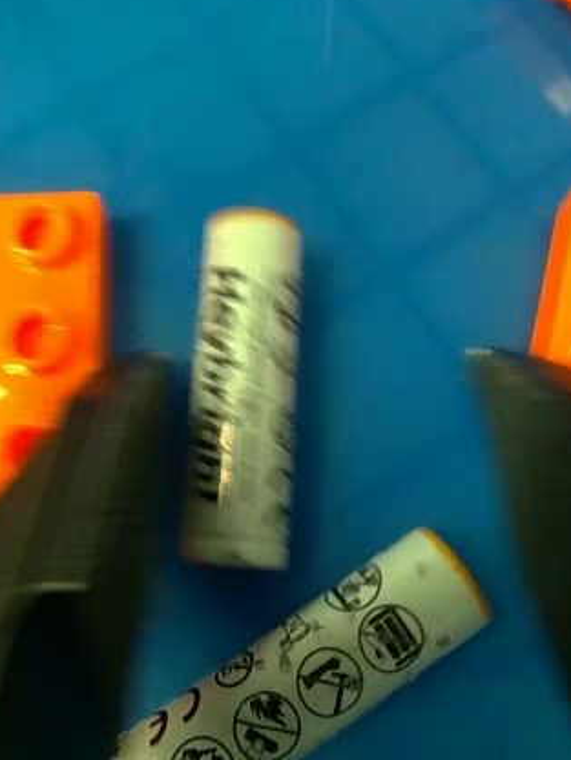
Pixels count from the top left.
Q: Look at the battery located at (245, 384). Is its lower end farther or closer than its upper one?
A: Closer
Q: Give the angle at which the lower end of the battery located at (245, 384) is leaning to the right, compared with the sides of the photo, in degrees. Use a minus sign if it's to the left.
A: -2
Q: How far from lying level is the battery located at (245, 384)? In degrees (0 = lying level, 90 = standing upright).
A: 3°
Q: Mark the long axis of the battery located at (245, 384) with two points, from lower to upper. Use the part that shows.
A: (237, 566) and (253, 209)
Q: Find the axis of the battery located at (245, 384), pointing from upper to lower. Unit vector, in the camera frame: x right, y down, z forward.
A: (-0.03, 0.98, -0.18)
